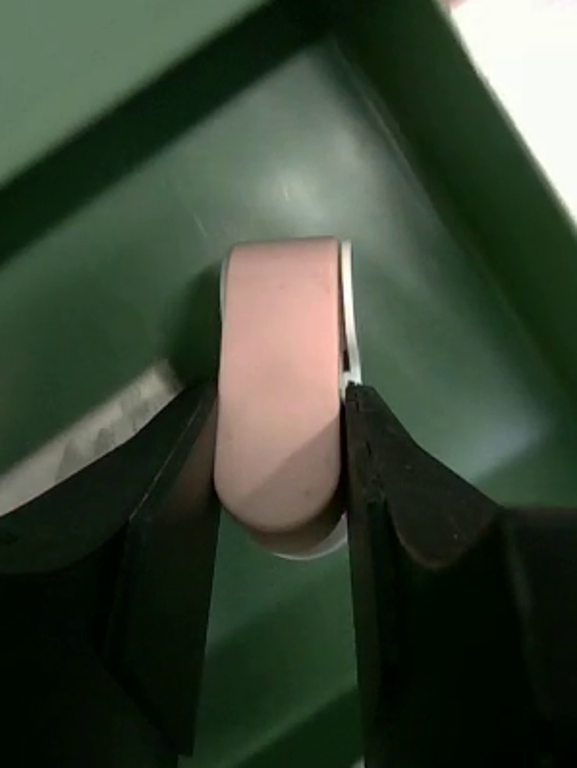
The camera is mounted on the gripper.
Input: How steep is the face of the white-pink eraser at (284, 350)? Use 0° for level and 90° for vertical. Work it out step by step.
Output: Normal (right, down, forward): x=-0.11, y=-0.40, z=-0.91
Up: x=0.06, y=0.14, z=-0.99
Result: 33 deg.
